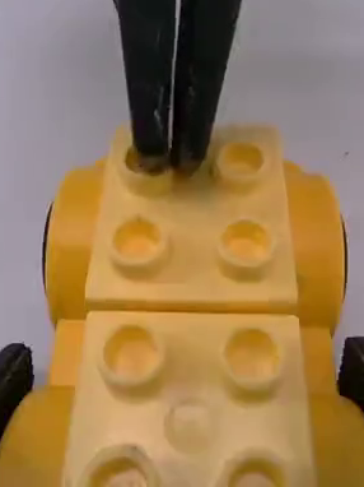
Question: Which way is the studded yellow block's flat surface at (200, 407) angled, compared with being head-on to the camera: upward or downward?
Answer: up

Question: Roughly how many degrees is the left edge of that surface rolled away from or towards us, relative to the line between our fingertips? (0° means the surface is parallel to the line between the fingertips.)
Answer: 0°

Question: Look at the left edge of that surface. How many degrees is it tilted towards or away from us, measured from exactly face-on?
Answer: 0°

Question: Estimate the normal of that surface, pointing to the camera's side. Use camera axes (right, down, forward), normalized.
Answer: (-0.02, -0.50, -0.87)

